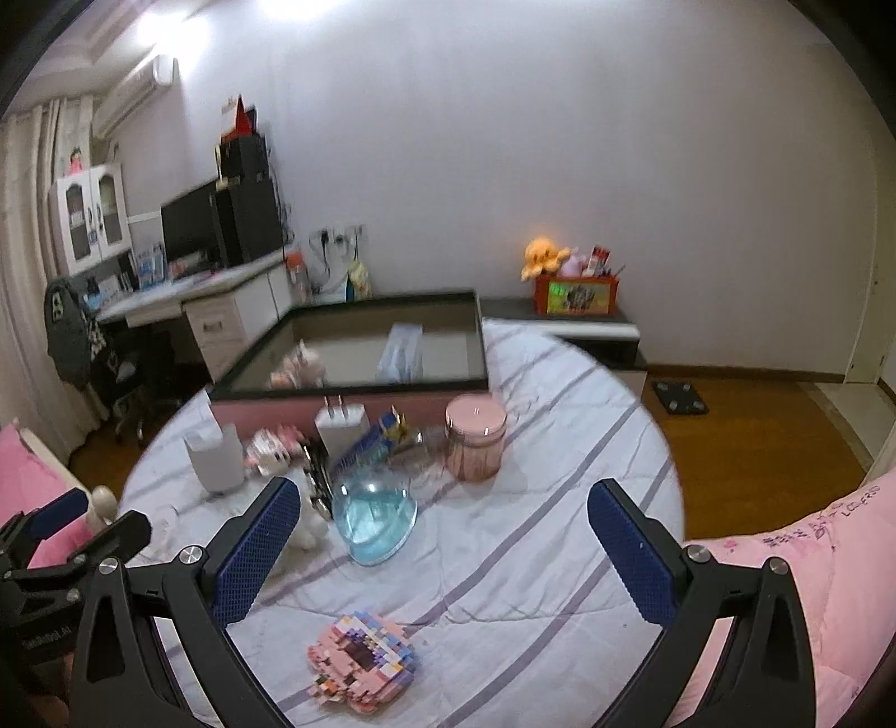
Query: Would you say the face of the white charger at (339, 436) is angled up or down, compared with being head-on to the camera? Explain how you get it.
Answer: Normal (right, down, forward): (-0.01, 0.44, -0.90)
Result: down
